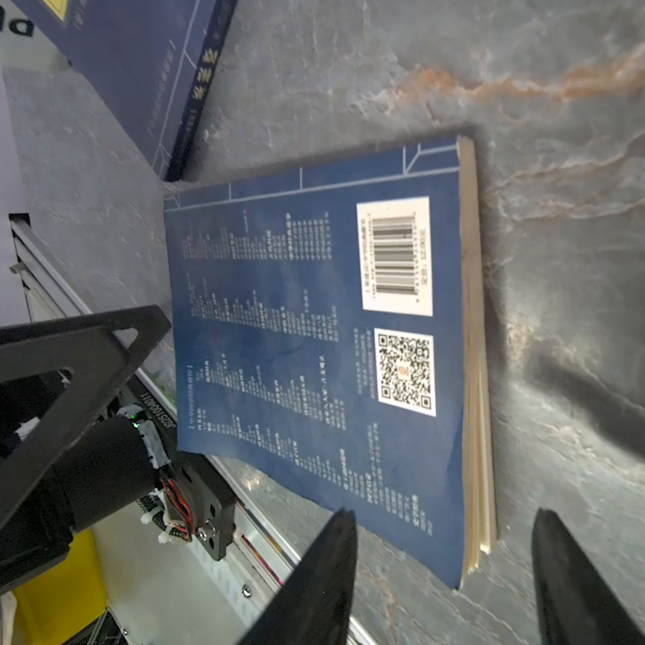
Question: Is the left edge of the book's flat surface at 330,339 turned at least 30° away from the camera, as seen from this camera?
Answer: Yes.

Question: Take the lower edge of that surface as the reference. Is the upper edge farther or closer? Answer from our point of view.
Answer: Closer.

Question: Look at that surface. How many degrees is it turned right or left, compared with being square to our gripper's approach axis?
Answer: 36° left.

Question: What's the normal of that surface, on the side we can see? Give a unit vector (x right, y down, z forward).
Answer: x=-0.77, y=0.19, z=-0.60

